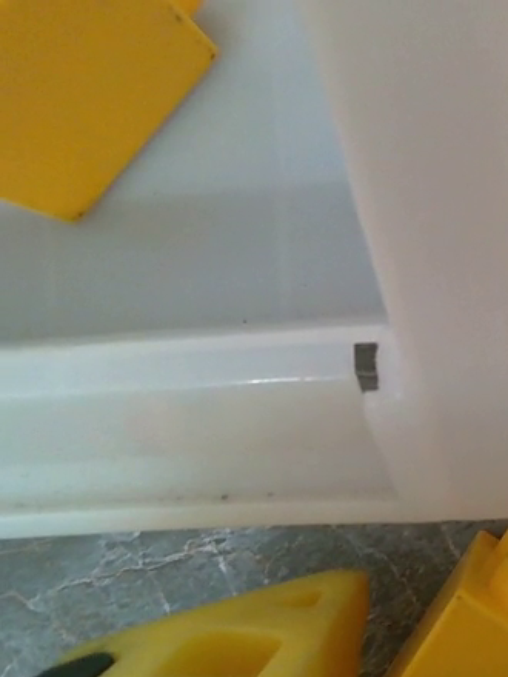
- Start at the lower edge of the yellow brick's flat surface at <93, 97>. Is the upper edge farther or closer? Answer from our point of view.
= closer
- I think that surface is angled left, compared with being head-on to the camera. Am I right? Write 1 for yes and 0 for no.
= 0
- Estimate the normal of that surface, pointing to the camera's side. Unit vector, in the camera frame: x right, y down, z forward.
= (0.67, 0.65, -0.36)
